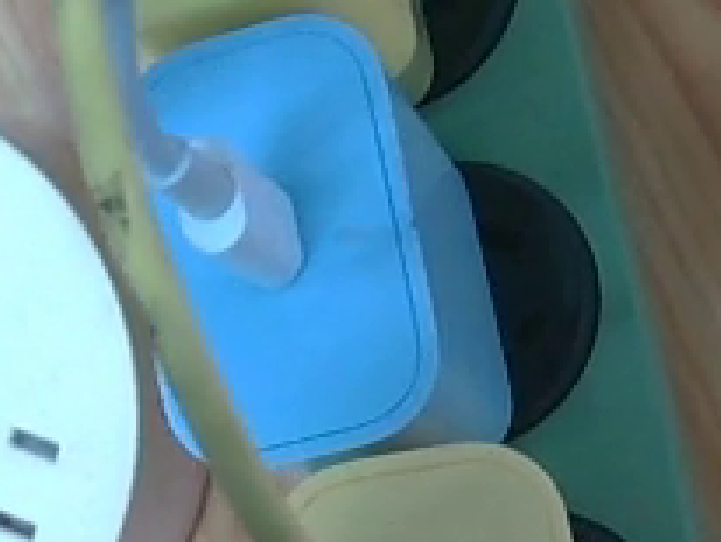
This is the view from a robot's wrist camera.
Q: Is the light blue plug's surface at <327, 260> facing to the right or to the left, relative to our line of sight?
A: left
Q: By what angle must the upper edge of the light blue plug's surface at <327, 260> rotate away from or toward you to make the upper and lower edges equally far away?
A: turn it toward me by 12°
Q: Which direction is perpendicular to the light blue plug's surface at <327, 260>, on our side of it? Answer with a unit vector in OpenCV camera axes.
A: (-0.15, -0.19, -0.97)
